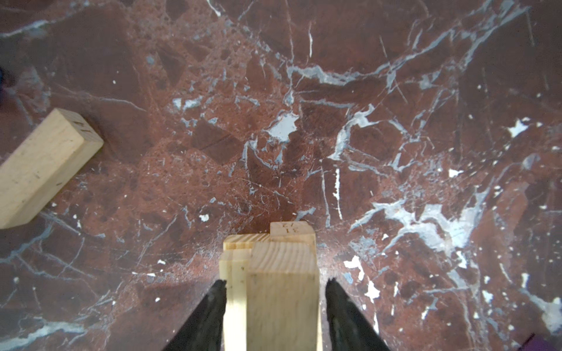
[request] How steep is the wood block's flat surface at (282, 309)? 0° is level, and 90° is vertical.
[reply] 2°
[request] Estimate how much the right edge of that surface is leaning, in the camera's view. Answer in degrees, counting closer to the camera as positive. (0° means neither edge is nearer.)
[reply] -2
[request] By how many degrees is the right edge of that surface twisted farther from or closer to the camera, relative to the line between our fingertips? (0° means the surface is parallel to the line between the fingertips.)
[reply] closer by 1°
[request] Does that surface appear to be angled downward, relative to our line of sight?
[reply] yes
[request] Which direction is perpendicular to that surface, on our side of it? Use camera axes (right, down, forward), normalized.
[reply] (0.03, 0.10, -0.99)
